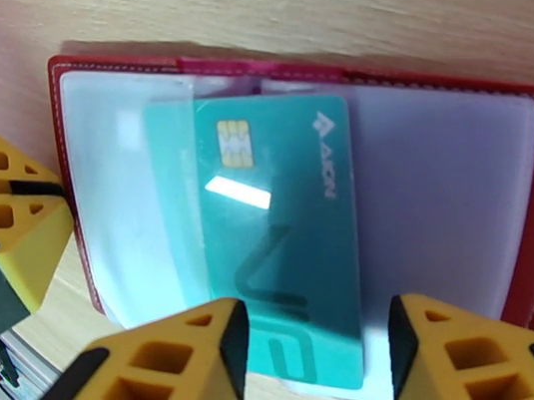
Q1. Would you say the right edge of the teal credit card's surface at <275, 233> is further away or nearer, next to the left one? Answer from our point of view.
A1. Nearer

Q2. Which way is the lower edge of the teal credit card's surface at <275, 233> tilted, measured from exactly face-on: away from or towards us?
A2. Away

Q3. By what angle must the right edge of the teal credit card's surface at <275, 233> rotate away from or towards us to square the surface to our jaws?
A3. Turn it away from us by 18 degrees

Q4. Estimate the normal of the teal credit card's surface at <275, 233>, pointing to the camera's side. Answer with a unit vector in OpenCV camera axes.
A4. [-0.41, 0.37, -0.83]

